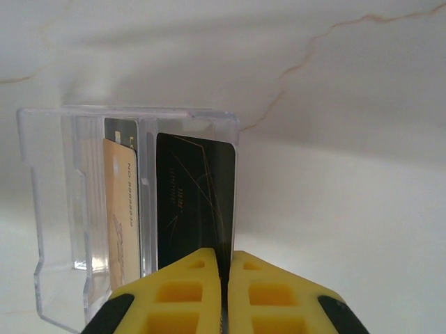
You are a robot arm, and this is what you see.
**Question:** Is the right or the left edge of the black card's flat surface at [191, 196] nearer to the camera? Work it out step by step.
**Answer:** Normal (right, down, forward): (-0.62, 0.10, -0.78)
Result: the right edge

